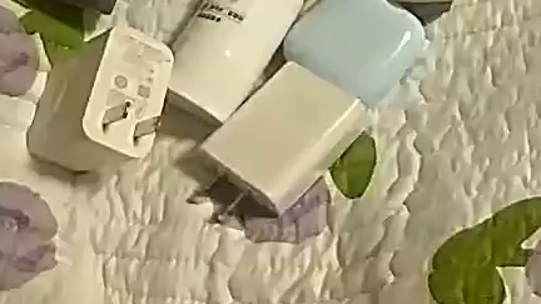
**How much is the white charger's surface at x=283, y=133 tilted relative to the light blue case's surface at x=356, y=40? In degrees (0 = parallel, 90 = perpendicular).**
19°

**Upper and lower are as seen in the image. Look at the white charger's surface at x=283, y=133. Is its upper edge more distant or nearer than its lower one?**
more distant

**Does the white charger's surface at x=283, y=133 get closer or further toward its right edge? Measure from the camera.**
closer

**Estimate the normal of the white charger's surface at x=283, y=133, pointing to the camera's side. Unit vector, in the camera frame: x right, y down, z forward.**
[-0.18, -0.45, -0.88]

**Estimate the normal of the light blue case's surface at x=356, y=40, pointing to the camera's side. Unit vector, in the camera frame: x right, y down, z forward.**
[-0.04, -0.17, -0.98]

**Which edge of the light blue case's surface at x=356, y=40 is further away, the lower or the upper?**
the upper edge

